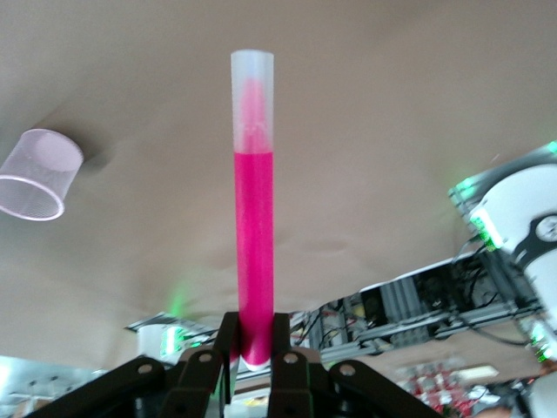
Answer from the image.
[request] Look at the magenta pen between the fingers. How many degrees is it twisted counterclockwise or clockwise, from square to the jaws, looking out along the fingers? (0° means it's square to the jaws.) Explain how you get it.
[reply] Ends: lower (258, 371); upper (249, 49)
Axis, upper to lower (right, down, forward): [0.01, 0.96, 0.28]
Fingers: [0.00, -0.11, 0.99]
Result: 0 degrees
